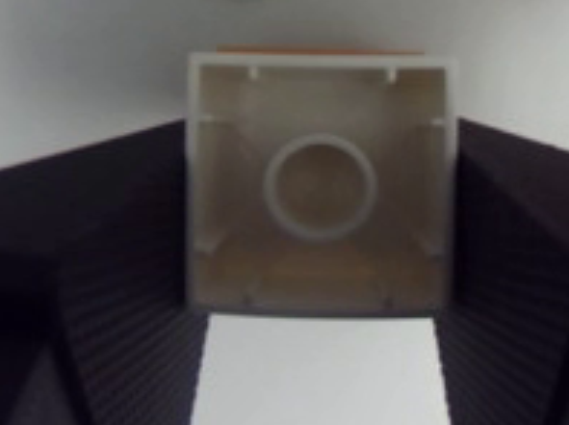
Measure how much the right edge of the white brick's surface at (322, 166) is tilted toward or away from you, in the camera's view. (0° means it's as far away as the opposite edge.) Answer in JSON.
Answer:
{"direction": "none", "degrees": 0}
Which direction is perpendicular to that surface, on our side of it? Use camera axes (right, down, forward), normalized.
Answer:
[-0.05, 0.16, -0.99]
